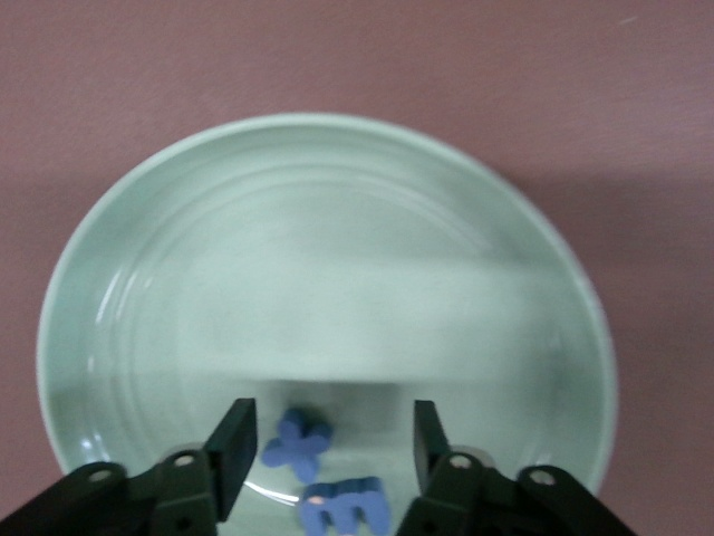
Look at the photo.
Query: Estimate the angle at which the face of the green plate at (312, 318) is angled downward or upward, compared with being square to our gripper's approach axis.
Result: 8° downward
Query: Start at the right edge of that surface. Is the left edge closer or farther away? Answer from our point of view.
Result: Farther away
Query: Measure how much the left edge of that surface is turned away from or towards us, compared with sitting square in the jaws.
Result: 5° away from us
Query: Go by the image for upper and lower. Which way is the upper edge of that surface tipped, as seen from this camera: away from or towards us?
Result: Towards us
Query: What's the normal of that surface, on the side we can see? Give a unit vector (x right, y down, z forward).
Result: x=-0.09, y=0.22, z=-0.97
